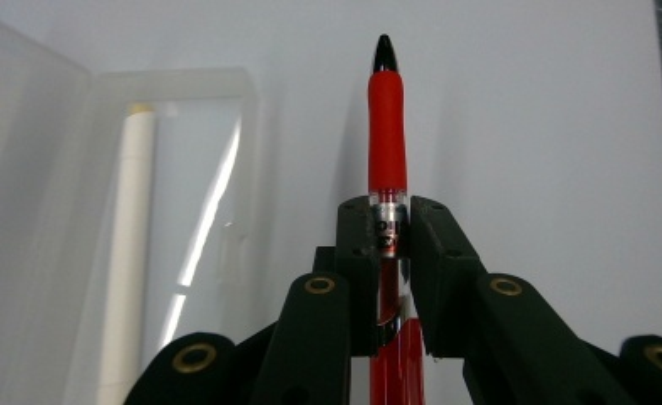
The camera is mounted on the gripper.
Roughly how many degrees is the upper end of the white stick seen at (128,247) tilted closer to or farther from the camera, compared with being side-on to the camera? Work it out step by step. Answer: Ends: upper (140,104); lower (116,404)
Axis, lower to upper (right, down, forward): x=-0.10, y=-0.94, z=0.33
Result: farther from the camera by 16°
